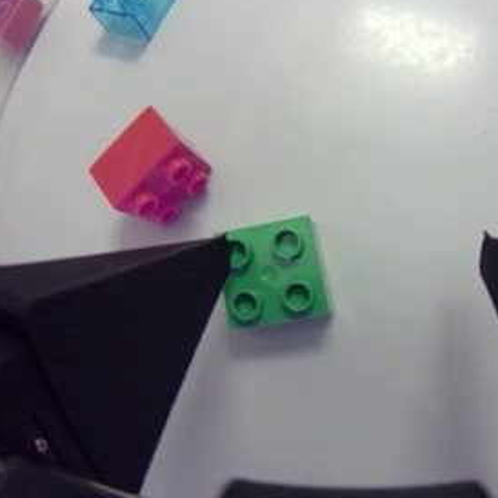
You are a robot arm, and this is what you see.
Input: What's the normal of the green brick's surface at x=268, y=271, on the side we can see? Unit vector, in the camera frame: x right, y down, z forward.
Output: x=-0.23, y=-0.05, z=-0.97
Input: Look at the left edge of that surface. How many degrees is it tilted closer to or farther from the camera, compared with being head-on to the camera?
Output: 11° farther
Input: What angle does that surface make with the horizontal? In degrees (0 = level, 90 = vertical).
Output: 2°
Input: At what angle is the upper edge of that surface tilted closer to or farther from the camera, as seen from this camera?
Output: 0°
